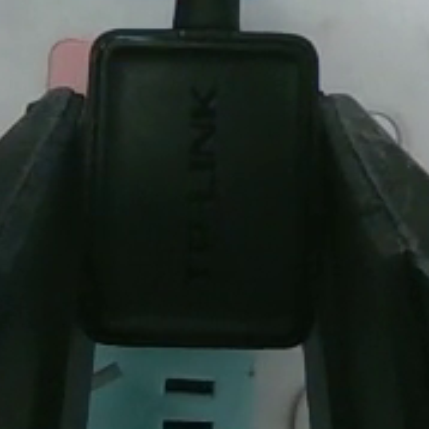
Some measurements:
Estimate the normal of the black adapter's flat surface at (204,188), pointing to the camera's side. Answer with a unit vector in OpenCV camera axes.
x=-0.01, y=-0.06, z=-1.00
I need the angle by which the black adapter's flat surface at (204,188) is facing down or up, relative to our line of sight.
up by 5°
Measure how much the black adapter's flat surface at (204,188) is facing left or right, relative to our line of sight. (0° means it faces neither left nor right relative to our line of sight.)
left by 1°
